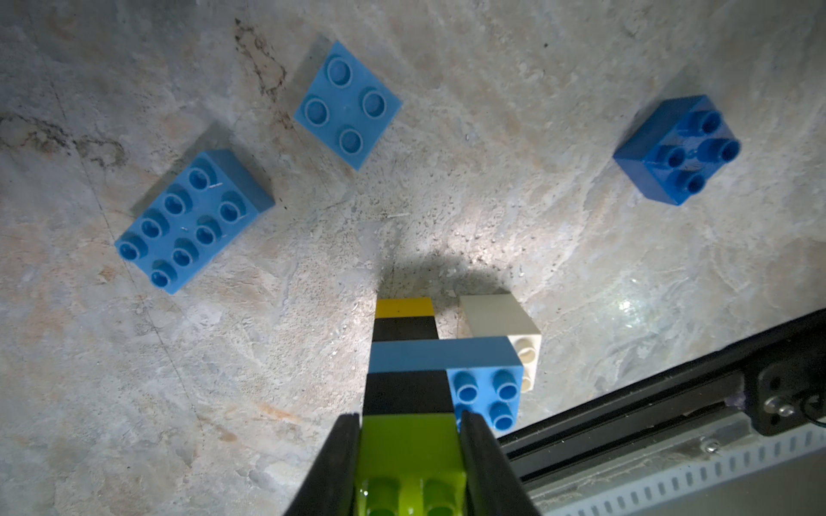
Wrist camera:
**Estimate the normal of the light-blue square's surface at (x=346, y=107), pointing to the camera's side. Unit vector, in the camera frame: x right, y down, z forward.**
[0.03, 0.43, -0.90]

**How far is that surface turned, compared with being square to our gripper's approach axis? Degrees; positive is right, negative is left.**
1

